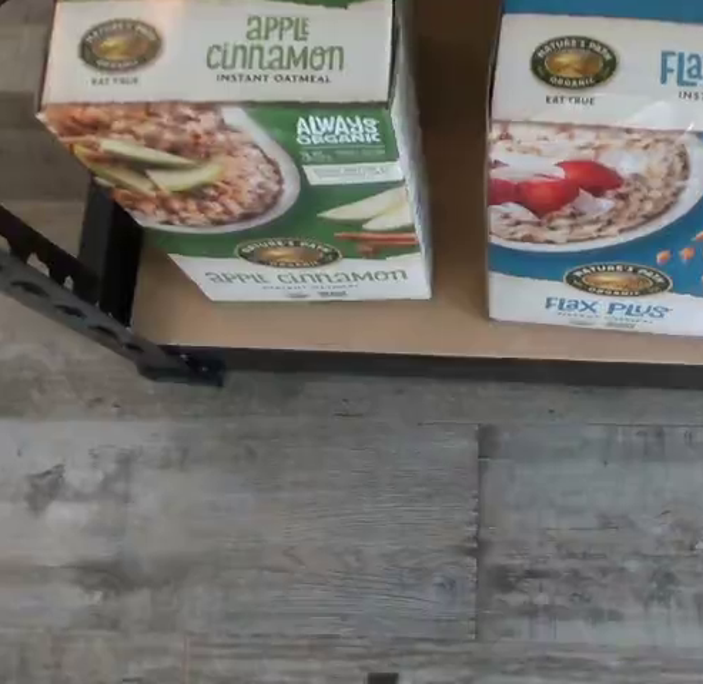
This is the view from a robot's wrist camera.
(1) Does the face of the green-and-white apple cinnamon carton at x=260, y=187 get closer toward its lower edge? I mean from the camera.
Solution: no
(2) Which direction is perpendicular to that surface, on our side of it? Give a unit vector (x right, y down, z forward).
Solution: (-0.05, 0.95, -0.30)
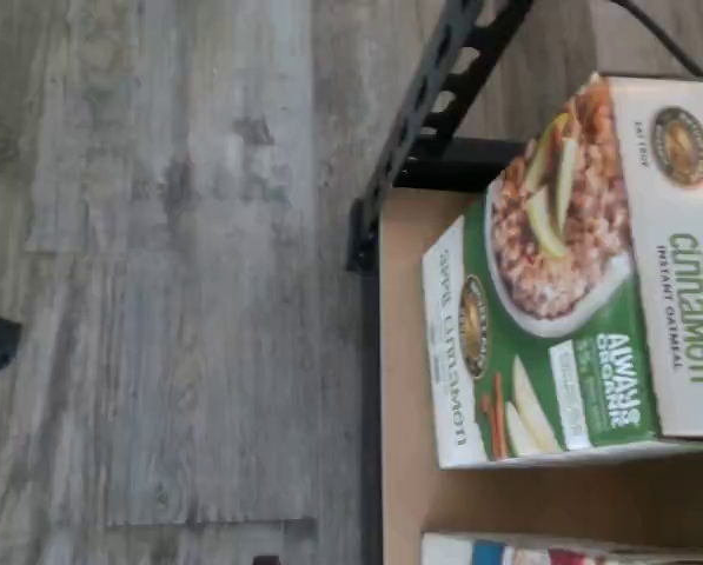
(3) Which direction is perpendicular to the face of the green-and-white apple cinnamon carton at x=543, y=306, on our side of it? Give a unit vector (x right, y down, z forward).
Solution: (-0.98, -0.02, -0.22)
